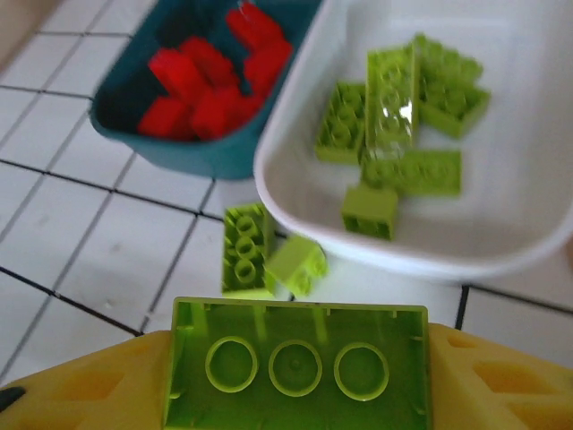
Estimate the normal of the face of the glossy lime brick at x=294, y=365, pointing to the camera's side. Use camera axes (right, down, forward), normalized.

[-0.04, -0.26, -0.96]

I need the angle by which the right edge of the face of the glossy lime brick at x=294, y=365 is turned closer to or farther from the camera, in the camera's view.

1 degree closer

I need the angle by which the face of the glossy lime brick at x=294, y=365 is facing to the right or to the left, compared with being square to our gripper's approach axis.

2 degrees left

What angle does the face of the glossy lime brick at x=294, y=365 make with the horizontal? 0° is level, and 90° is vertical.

18 degrees

